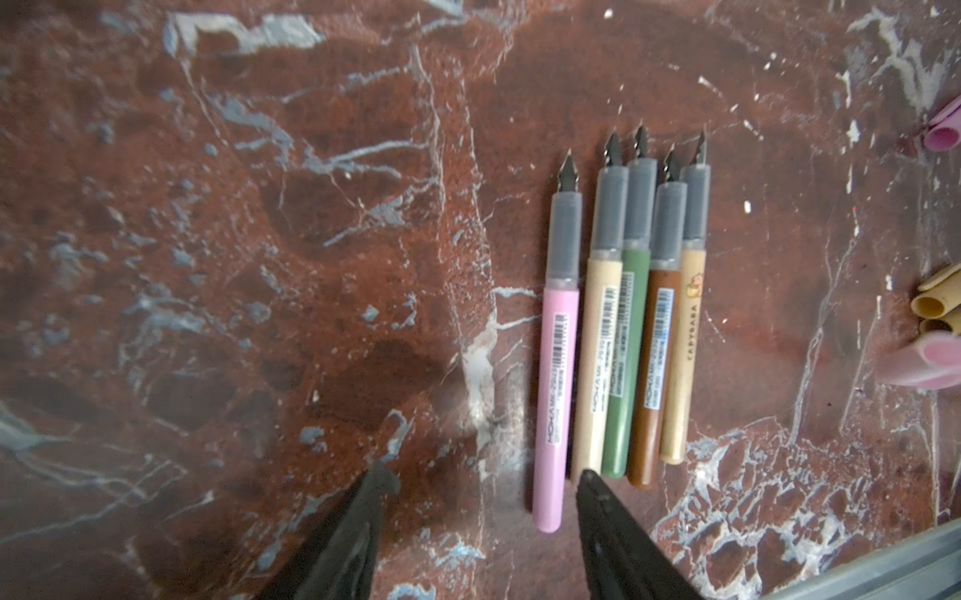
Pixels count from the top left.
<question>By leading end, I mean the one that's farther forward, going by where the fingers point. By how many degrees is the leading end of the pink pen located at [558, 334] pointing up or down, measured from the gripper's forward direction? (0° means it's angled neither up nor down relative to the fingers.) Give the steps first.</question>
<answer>Ends: upper [570, 151]; lower [545, 532]
Axis, lower to upper (right, down, forward): (0.06, -1.00, -0.04)
Fingers: (-0.02, -0.45, 0.89)
Result: up by 66 degrees</answer>
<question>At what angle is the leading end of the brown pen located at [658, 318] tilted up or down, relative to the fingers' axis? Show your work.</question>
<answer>Ends: upper [676, 149]; lower [640, 487]
Axis, lower to upper (right, down, forward): (0.10, -0.99, -0.02)
Fingers: (-0.02, -0.45, 0.89)
Result: up by 65 degrees</answer>
